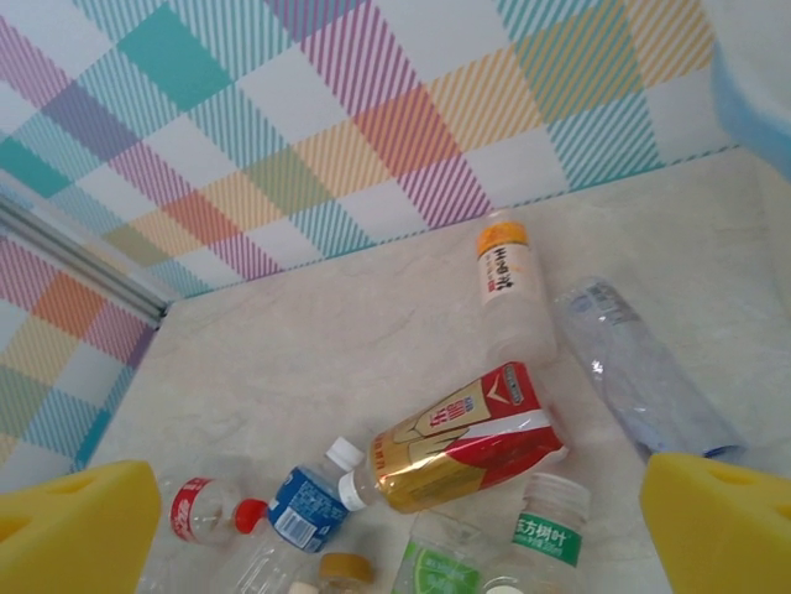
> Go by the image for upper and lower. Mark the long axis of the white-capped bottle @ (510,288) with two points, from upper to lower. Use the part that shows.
(494,211) and (526,367)
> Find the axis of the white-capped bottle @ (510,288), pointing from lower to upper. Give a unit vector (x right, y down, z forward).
x=-0.03, y=-0.82, z=0.57
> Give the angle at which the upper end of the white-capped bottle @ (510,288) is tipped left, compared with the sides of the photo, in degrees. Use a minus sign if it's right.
12
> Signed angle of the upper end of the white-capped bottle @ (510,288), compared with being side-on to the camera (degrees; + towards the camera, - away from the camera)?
-35
